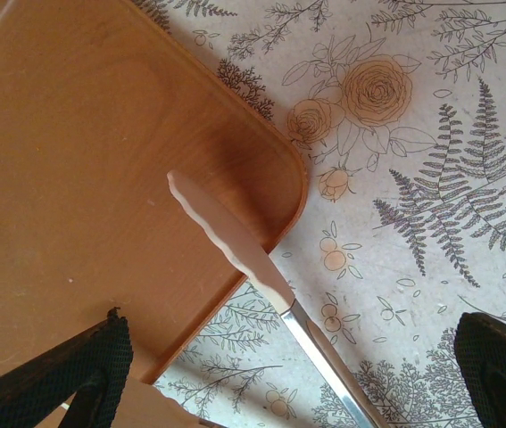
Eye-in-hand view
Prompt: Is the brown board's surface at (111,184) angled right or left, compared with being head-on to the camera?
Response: Left

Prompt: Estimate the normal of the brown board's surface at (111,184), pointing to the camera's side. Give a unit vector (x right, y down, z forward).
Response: x=-0.30, y=-0.02, z=-0.96

